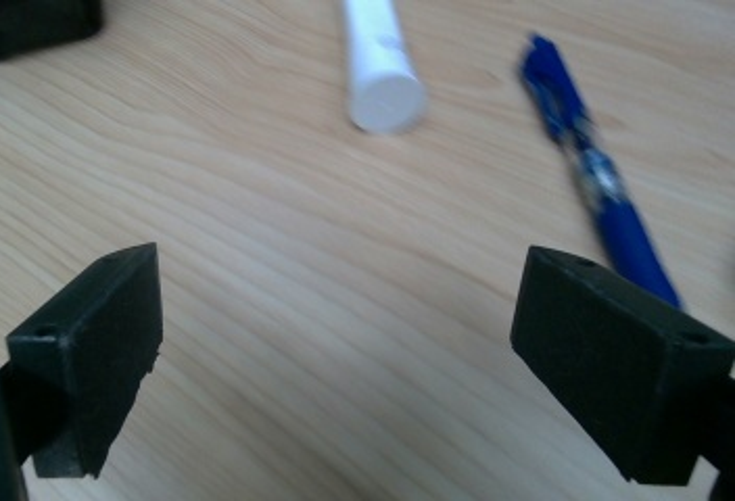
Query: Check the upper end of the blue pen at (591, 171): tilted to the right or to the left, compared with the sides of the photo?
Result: Left.
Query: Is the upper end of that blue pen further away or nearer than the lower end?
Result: Further away.
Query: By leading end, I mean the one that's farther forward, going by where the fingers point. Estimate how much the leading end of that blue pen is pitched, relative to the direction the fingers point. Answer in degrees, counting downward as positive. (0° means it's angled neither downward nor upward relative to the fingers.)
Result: -39
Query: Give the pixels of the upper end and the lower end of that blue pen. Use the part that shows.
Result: (523, 40) and (665, 312)
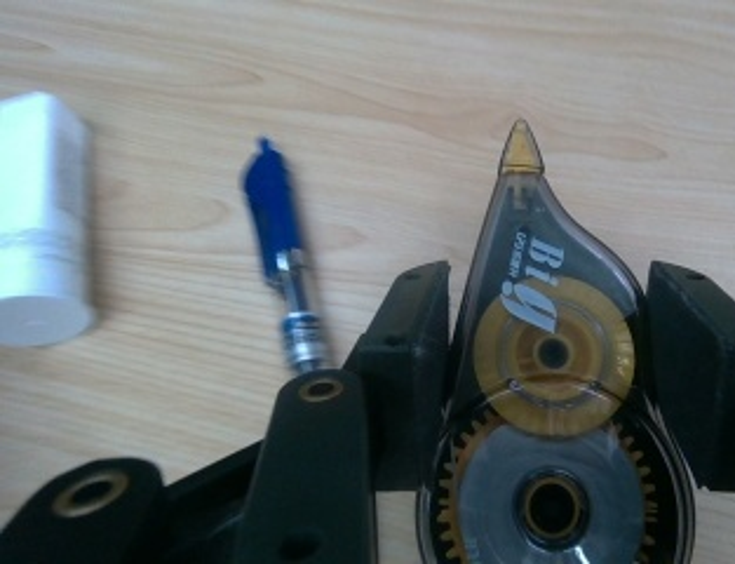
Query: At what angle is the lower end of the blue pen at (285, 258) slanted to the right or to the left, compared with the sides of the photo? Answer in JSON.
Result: {"direction": "right", "degrees": 14}
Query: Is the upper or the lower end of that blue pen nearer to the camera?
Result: The lower end.
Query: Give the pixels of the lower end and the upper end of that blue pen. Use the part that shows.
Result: (313, 371) and (257, 140)
